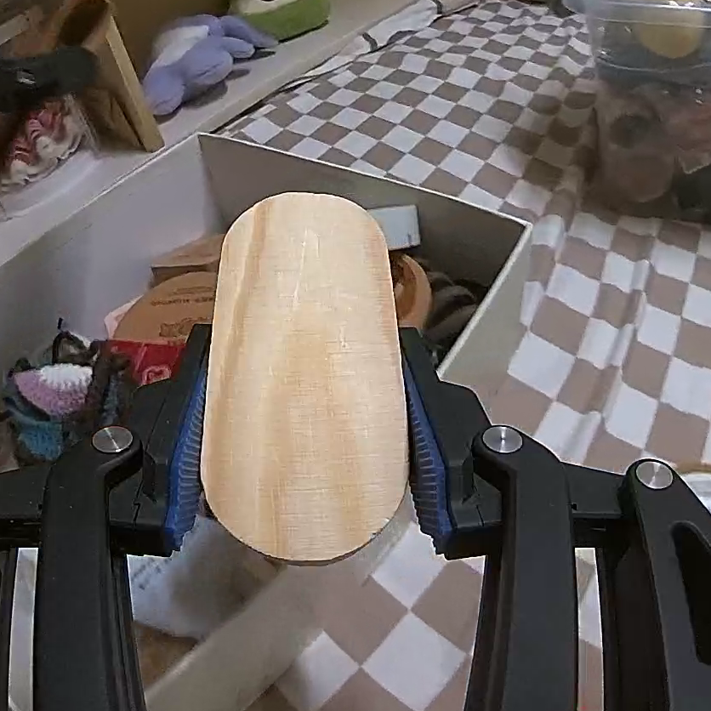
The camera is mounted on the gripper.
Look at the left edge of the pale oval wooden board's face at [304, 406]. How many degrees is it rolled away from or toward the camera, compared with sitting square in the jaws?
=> away by 2°
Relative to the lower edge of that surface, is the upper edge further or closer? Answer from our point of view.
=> further
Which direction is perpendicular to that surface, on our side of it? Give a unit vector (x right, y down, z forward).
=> x=0.05, y=-0.43, z=-0.90
